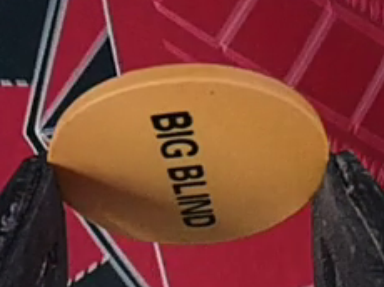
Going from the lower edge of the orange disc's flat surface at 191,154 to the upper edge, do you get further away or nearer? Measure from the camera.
nearer
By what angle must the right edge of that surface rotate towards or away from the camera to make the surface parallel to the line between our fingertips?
0 deg
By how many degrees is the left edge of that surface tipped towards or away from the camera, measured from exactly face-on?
towards by 1 deg
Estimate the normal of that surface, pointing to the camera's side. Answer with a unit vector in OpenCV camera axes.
x=0.01, y=0.74, z=-0.67
